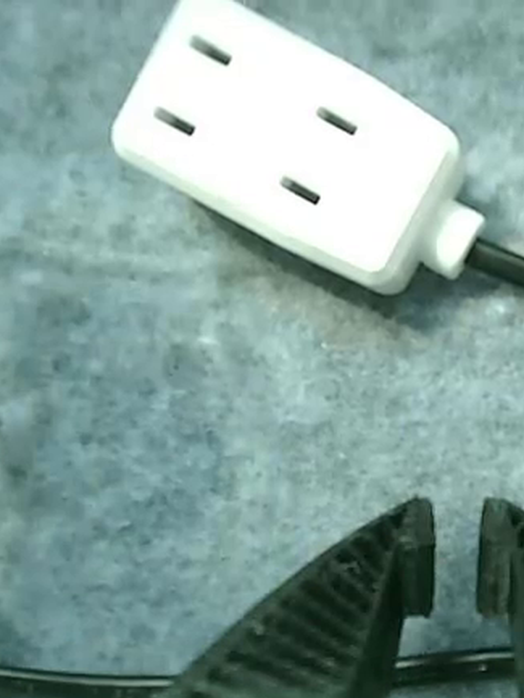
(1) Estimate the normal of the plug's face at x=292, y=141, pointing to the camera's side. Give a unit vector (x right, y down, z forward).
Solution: [-0.32, -0.03, -0.95]
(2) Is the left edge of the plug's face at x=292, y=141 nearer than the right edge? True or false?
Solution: false
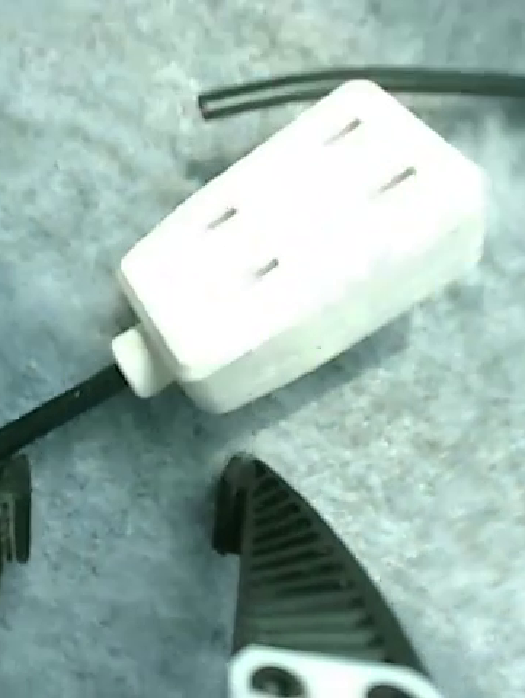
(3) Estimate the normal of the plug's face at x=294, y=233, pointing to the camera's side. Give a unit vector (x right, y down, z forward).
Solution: [-0.17, -0.27, -0.95]
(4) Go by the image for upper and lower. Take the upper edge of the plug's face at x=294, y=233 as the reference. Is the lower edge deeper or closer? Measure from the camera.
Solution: closer
